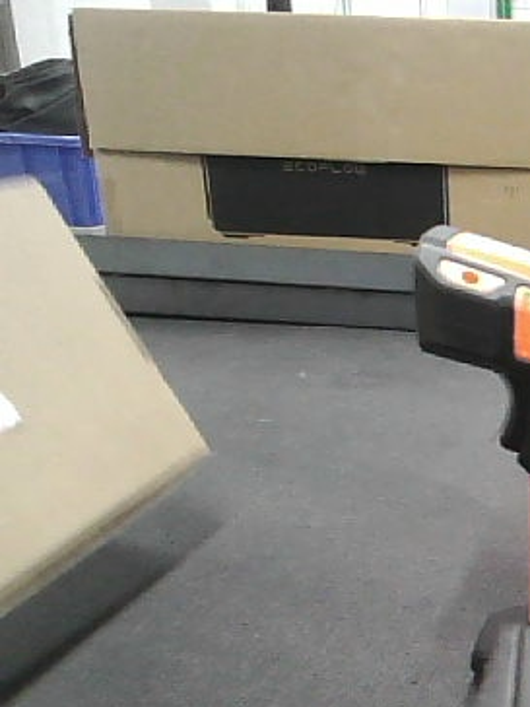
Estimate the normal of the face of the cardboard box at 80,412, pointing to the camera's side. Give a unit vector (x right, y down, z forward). [0.82, -0.24, -0.52]
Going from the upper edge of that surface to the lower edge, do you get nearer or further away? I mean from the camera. Nearer
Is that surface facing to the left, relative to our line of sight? Nope
